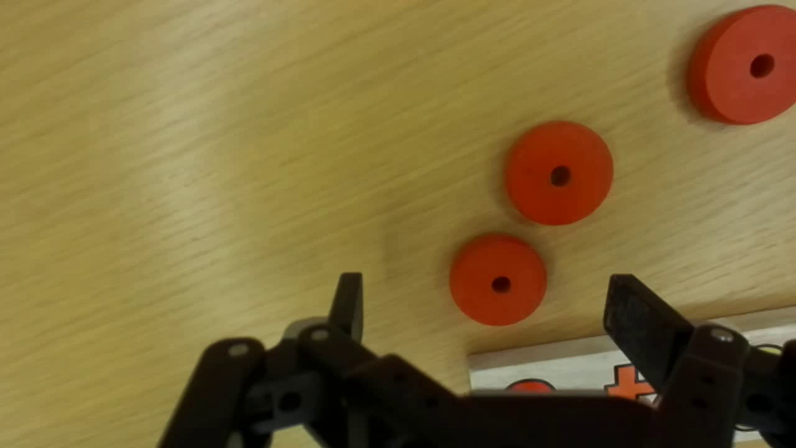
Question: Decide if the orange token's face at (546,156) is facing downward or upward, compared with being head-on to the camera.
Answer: downward

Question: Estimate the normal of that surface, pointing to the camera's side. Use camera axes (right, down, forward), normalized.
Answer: (-0.07, 0.28, -0.96)

